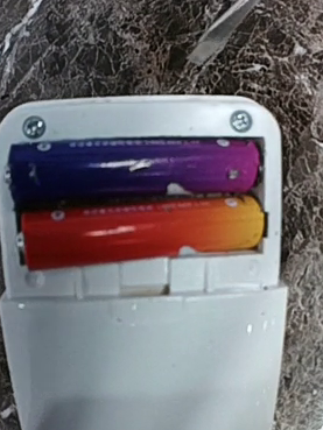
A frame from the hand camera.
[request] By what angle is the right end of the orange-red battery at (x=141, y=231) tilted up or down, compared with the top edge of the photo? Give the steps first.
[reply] Ends: right (x=264, y=220); left (x=19, y=244)
Result: up by 6°
